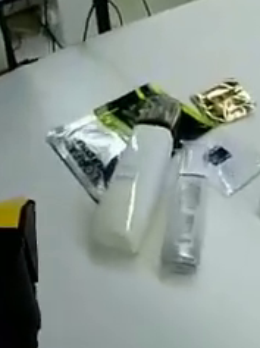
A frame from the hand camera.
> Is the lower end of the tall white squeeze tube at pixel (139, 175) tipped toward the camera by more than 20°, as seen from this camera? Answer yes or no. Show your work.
Ends: lower (111, 249); upper (167, 100)
Axis, upper to lower (right, down, forward): (-0.31, 0.78, -0.55)
Result: Yes.
